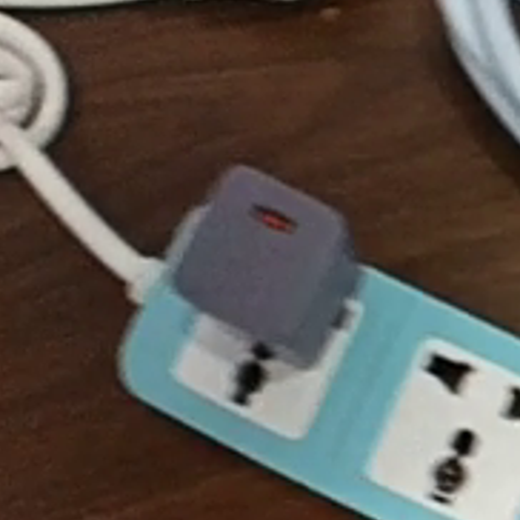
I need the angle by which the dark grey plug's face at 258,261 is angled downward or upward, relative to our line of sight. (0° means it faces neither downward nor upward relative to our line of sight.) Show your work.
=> Normal (right, down, forward): (-0.23, -0.24, -0.94)
Result: Up by 14°.
